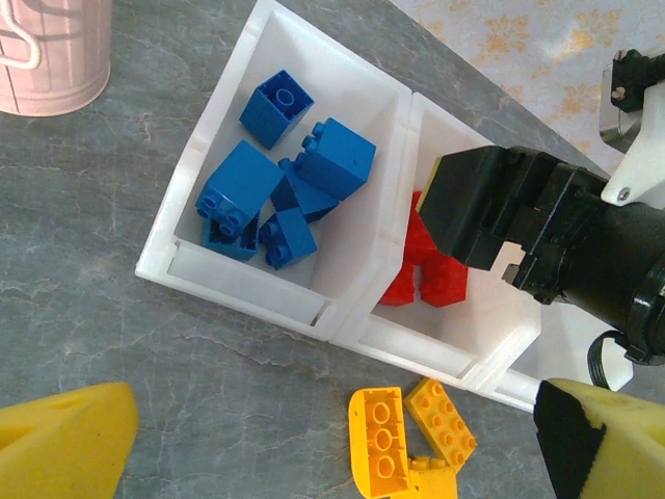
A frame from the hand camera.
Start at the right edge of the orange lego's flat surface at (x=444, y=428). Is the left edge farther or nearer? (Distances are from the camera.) nearer
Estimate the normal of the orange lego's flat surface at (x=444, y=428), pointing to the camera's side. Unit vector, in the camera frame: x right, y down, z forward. (0.47, -0.31, -0.82)
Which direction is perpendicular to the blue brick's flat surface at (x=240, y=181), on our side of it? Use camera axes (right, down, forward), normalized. (0.48, -0.30, -0.82)
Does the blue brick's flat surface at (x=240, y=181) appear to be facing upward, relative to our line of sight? yep
